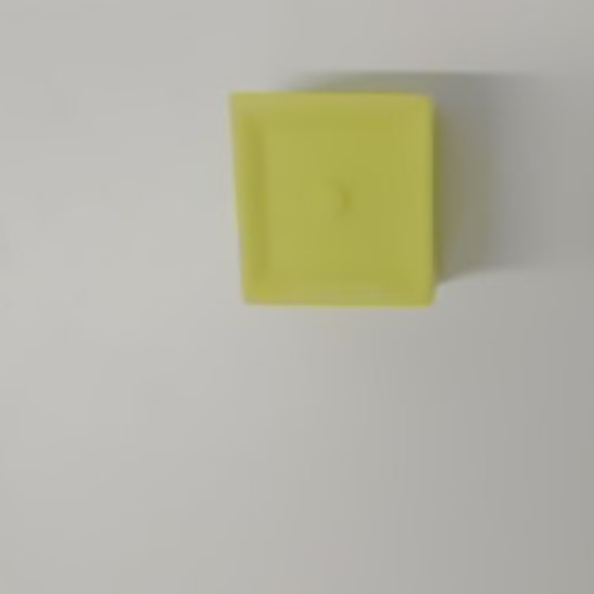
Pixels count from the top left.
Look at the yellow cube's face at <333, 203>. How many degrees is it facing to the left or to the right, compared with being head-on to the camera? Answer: Left by 3 degrees
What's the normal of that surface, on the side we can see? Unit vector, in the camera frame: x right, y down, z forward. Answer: (-0.07, 0.12, -0.99)
